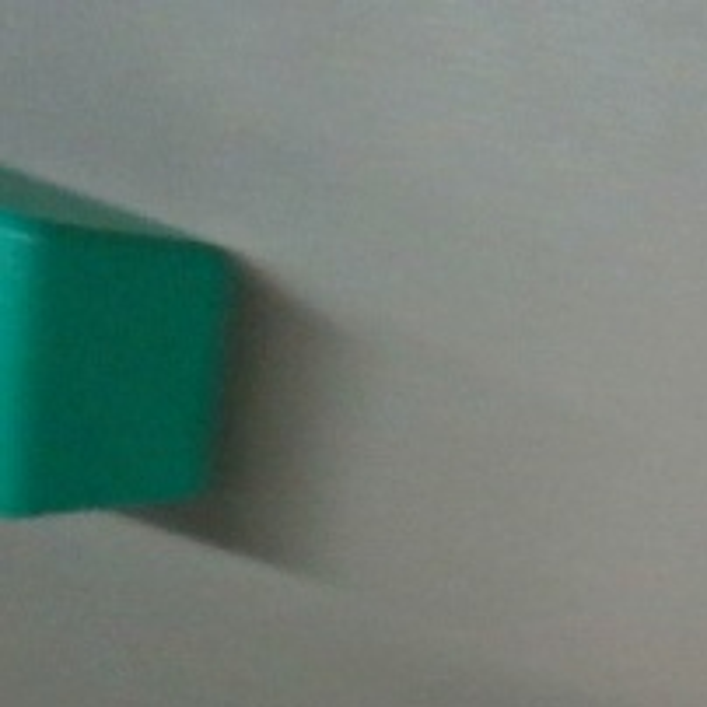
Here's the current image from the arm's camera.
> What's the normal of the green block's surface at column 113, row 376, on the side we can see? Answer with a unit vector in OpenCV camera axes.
[0.83, 0.25, -0.50]
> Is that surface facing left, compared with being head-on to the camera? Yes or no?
no
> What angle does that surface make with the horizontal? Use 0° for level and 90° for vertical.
87 deg
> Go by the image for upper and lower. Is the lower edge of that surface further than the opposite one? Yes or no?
yes
